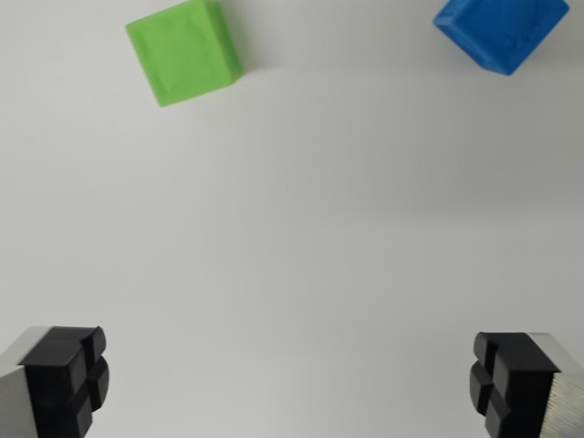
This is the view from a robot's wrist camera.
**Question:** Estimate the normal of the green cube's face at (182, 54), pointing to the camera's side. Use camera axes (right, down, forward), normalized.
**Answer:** (-0.01, 0.39, -0.92)

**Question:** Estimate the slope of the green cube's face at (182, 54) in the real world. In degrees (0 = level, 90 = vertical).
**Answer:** 2°.

